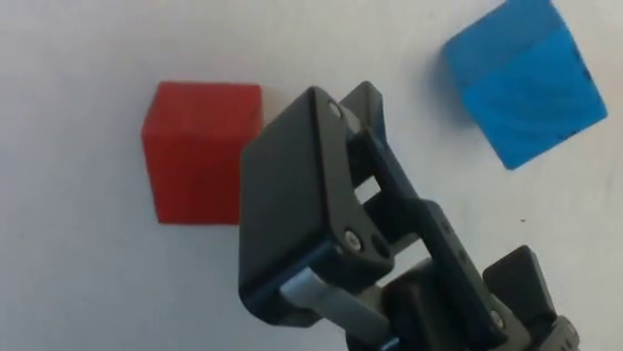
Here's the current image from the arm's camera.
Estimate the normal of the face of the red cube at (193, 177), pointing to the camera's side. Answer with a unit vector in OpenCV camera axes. [0.00, 0.56, -0.83]
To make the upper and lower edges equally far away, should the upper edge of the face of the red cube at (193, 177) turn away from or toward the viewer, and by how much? turn it 35 deg away from the viewer
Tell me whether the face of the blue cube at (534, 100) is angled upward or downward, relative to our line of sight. down
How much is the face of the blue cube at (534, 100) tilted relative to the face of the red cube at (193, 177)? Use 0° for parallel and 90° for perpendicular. 3 deg
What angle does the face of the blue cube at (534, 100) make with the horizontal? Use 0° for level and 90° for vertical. 1 deg
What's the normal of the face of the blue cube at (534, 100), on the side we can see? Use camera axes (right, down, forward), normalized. [-0.04, 0.53, -0.85]
